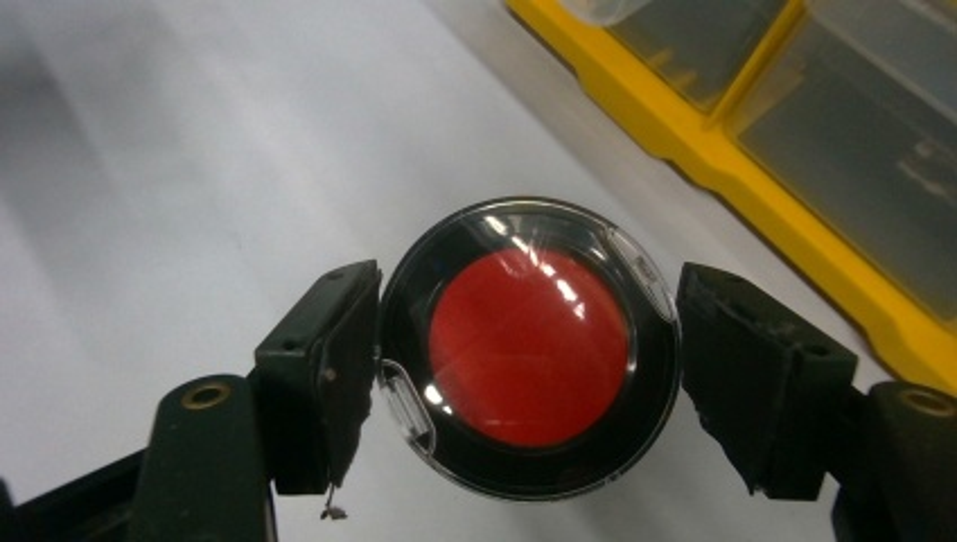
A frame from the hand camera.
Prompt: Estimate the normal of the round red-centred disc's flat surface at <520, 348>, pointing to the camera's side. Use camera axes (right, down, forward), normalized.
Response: (-0.03, -0.32, -0.95)

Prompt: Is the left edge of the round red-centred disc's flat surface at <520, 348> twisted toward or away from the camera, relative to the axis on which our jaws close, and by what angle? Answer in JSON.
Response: {"direction": "away", "degrees": 2}

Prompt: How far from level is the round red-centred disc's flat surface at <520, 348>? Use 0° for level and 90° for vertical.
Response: 3°

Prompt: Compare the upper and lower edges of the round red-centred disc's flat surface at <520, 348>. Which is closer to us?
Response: lower

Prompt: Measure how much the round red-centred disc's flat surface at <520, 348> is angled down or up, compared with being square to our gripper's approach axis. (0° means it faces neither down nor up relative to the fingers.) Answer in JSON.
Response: {"direction": "up", "degrees": 37}

